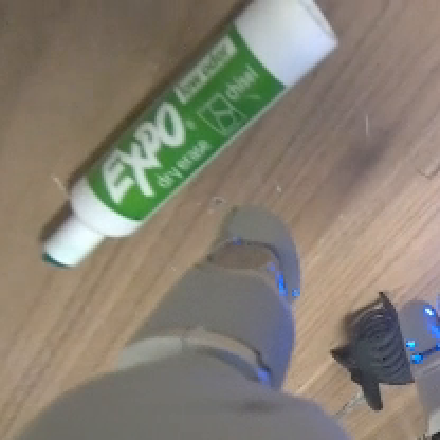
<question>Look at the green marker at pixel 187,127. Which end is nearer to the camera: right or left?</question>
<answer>The right end</answer>
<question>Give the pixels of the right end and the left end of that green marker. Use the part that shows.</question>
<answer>315,6 and 46,259</answer>
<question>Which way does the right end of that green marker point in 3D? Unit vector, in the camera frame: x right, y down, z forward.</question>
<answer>[0.61, -0.56, -0.56]</answer>
